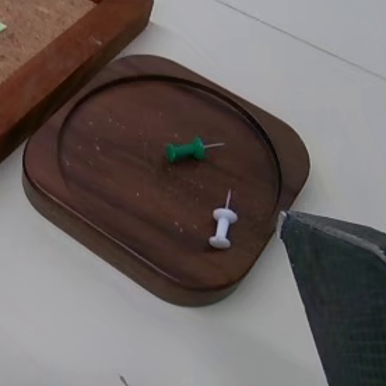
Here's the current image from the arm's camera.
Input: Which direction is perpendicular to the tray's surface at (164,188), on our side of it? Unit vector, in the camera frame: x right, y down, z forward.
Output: (0.27, -0.58, -0.77)
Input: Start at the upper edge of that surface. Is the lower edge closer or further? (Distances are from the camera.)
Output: closer
